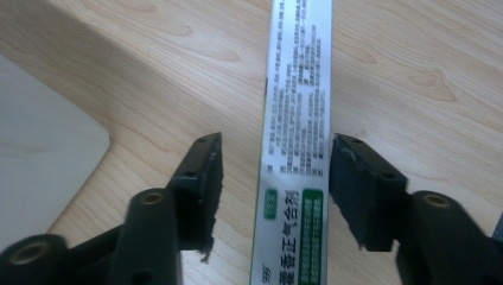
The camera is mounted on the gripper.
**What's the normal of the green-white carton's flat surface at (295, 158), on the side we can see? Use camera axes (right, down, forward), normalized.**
[-0.03, -0.21, -0.98]

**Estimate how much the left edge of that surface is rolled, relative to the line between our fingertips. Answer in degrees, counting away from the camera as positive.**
2

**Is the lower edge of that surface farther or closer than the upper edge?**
closer

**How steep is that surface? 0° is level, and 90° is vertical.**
0 degrees

